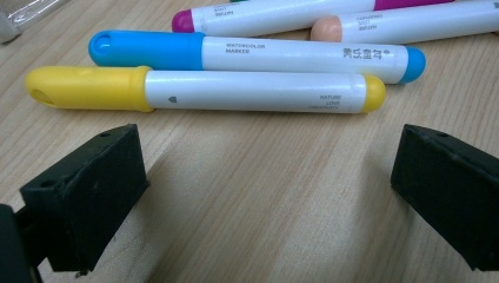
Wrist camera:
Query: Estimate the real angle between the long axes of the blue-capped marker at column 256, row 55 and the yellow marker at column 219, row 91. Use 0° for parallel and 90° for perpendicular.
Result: 1°
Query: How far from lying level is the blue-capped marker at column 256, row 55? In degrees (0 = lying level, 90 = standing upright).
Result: 1°
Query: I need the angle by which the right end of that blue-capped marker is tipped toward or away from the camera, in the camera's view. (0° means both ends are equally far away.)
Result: 2° away
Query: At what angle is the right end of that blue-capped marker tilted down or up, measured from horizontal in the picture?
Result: 3° down
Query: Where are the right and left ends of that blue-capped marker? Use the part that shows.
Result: column 425, row 63 and column 89, row 48
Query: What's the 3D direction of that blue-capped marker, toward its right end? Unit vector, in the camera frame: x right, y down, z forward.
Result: [1.00, 0.04, 0.01]
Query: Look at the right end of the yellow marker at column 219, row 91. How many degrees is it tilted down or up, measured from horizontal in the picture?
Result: 1° down
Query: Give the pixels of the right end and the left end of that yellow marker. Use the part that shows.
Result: column 385, row 96 and column 26, row 86
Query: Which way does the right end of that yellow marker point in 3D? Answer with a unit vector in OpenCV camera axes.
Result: [1.00, 0.02, 0.02]
